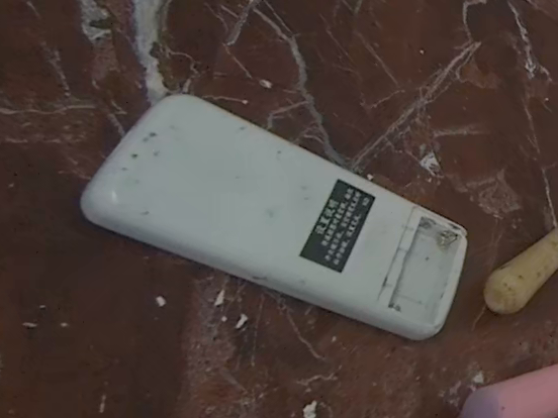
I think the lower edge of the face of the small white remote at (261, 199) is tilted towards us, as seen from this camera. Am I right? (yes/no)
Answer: Yes
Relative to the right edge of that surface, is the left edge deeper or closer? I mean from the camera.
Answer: Closer
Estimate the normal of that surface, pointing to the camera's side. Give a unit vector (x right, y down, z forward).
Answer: (0.41, -0.35, -0.84)
